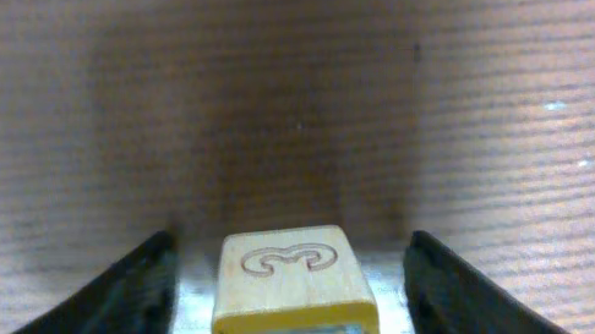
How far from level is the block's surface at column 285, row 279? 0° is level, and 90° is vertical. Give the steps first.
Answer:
Normal (right, down, forward): x=-0.05, y=-0.94, z=-0.33
Up: x=0.10, y=0.28, z=-0.95
Result: 88 degrees.
